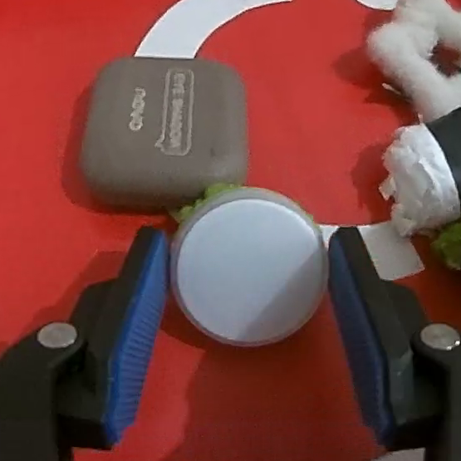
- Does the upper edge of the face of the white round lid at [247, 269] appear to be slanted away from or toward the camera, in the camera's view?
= toward
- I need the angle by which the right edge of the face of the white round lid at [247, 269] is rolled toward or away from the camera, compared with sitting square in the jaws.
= away by 1°
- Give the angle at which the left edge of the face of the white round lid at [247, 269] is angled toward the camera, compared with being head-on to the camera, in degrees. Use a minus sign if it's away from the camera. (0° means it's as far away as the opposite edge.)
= 2
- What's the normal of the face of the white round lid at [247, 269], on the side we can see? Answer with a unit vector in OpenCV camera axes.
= [0.00, 0.11, -0.99]
